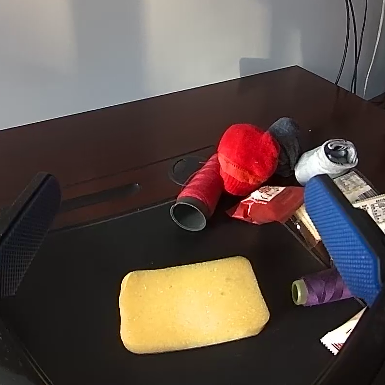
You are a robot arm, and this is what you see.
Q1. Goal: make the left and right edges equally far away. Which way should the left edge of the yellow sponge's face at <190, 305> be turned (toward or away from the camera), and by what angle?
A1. turn it away from the camera by 1°

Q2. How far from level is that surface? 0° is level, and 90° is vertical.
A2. 3°

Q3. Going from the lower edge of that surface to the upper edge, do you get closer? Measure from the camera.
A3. nope

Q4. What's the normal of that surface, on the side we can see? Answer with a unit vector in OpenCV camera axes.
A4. (0.02, -0.67, -0.74)

